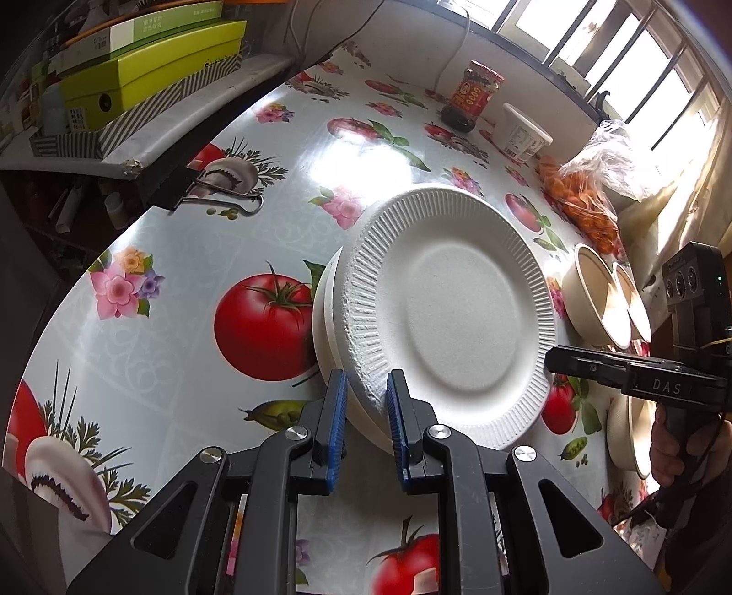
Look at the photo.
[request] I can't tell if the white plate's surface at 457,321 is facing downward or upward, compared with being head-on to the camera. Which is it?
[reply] Upward
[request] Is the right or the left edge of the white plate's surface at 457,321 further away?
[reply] The right edge
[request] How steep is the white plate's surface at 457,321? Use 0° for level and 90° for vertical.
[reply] 11°
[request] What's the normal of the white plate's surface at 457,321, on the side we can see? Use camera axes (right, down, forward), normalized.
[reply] [0.37, -0.30, -0.88]
